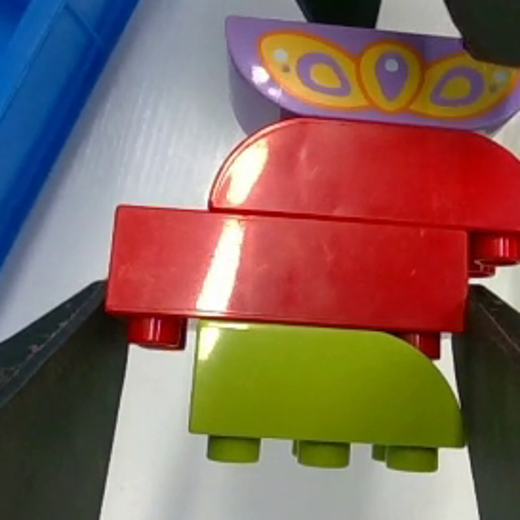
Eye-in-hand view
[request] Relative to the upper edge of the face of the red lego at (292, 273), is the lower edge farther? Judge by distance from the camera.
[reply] No
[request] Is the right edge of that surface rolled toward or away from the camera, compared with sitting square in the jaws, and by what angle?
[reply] 4° away
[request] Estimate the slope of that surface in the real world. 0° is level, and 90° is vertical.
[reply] 11°
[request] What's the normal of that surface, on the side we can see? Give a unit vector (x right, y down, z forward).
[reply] (-0.01, -0.19, -0.98)
